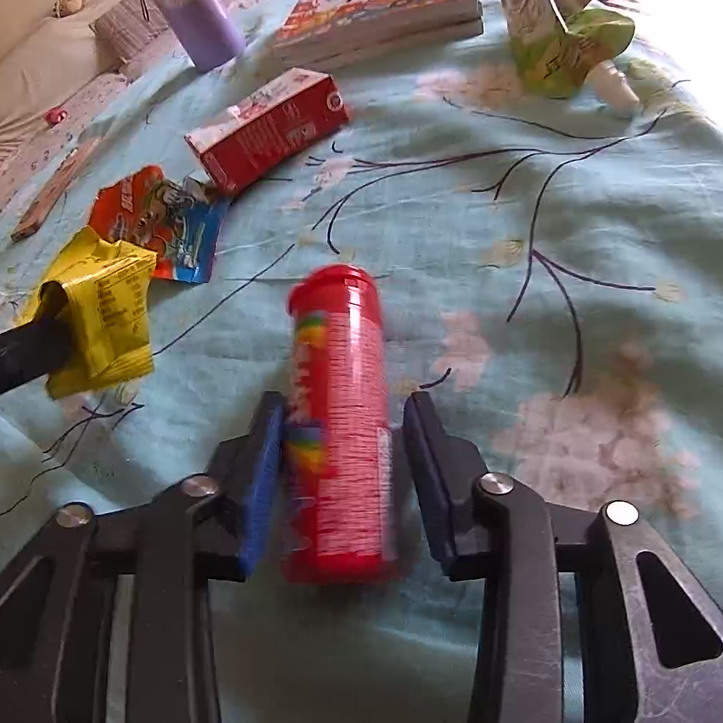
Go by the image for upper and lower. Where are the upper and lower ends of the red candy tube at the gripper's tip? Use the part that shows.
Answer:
(335, 264) and (343, 582)
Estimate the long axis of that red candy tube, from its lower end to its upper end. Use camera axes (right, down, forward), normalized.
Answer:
[-0.05, -0.87, 0.48]
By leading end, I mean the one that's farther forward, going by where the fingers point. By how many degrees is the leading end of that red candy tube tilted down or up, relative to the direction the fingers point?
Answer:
up by 37 degrees
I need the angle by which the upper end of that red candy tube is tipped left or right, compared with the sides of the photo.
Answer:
left by 2 degrees
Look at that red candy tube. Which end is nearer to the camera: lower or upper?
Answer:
lower
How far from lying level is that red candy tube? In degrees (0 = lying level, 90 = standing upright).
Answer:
0 degrees
